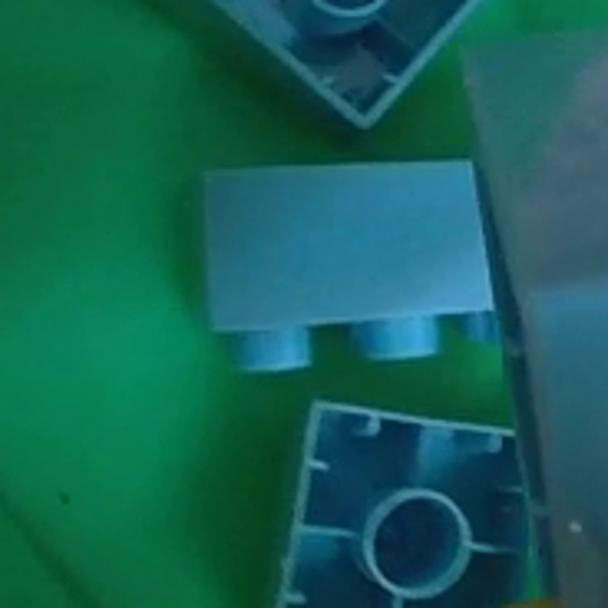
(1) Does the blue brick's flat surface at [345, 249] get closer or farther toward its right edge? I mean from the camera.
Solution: Farther.
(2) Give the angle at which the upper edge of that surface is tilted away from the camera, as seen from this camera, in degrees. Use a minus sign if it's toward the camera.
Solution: 4
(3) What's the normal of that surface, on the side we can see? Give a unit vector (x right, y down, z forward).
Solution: (0.14, -0.04, -0.99)
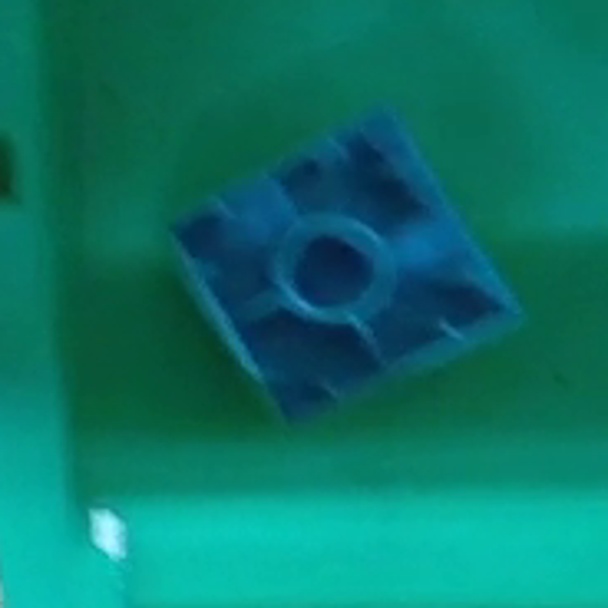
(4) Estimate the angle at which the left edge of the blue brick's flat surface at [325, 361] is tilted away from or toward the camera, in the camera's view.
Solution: 6° toward the camera.
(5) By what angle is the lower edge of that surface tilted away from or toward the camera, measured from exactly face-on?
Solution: 5° away from the camera.
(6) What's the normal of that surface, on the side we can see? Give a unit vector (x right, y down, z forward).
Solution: (0.09, 0.05, -0.99)
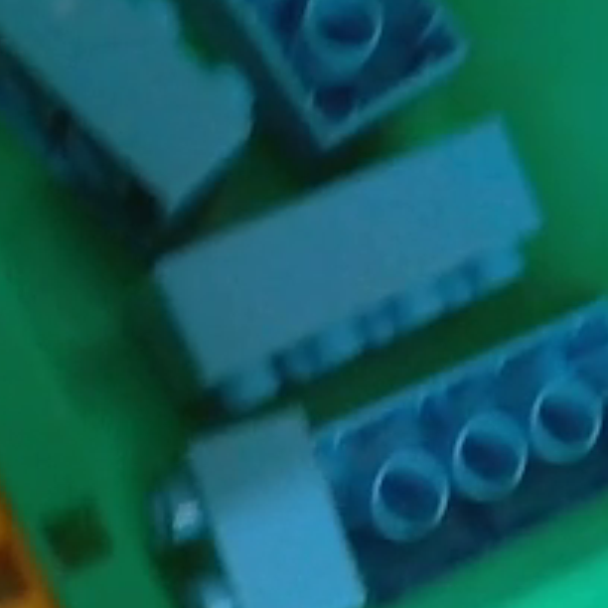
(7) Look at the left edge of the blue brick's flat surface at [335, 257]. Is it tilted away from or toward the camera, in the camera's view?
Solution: Toward the camera.
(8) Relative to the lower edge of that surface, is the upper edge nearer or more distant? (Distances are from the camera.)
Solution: More distant.
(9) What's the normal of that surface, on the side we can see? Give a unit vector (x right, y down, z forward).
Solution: (0.25, -0.24, -0.94)
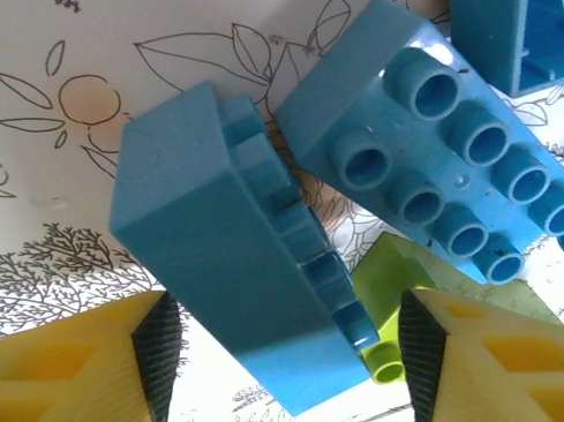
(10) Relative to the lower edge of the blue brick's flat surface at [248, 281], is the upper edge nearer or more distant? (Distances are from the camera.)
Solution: Nearer.
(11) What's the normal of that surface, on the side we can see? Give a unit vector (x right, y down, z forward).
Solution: (0.21, 0.63, -0.75)
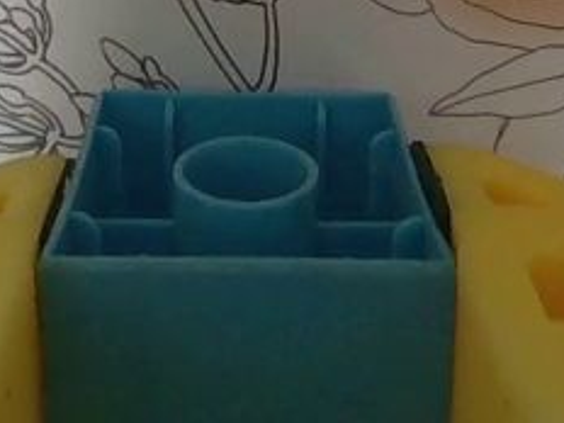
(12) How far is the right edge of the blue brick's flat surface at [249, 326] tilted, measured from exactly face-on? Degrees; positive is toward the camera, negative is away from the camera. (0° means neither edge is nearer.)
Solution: 2
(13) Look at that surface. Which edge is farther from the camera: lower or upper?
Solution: The lower edge.
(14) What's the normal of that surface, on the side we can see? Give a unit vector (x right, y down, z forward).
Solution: (0.01, 0.51, -0.86)
